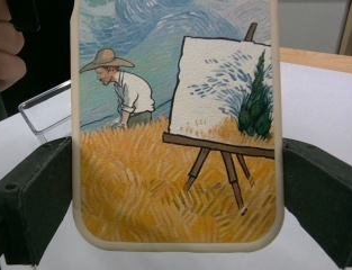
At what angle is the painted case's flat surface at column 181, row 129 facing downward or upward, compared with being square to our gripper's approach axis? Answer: 20° up.
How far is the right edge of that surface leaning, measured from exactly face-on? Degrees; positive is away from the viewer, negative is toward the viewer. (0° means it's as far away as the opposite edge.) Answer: 5
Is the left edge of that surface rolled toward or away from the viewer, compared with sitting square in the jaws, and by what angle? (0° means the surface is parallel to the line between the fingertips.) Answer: 2° away.
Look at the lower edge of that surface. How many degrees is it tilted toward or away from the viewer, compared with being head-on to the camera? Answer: 3° toward.
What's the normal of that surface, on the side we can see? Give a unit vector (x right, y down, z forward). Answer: x=0.06, y=-0.04, z=-1.00
